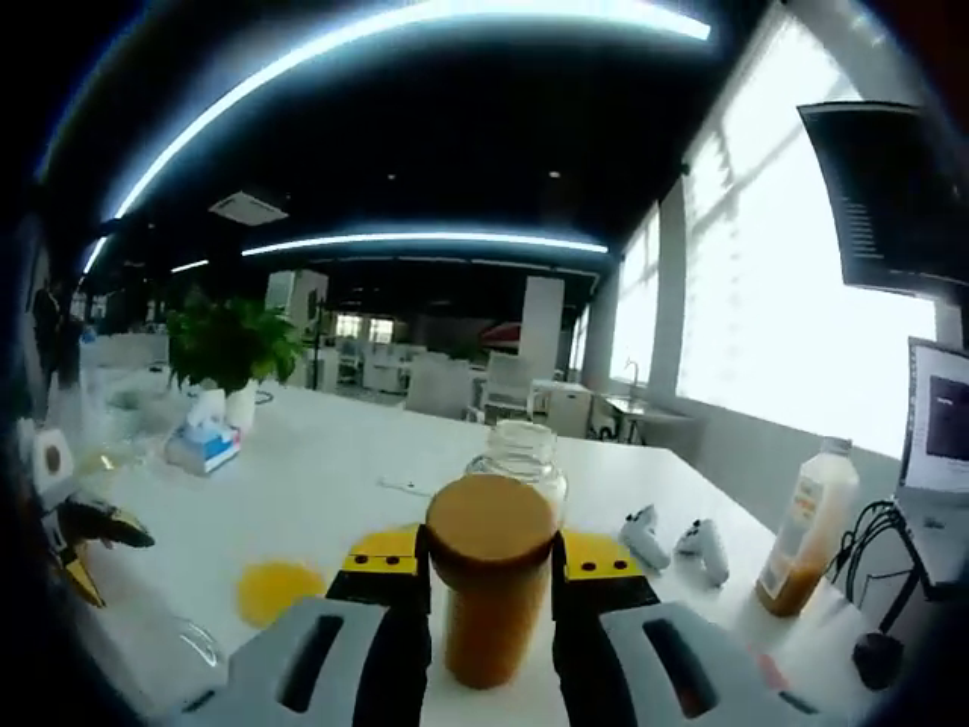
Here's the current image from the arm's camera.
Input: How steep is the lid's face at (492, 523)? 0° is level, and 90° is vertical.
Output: 30°
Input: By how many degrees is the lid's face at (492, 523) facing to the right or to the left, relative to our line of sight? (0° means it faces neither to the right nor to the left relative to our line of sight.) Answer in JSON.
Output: {"direction": "right", "degrees": 2}
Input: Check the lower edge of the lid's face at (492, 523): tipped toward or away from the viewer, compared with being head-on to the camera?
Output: toward
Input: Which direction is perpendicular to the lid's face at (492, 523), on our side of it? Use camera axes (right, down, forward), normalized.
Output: x=0.02, y=-0.85, z=-0.52
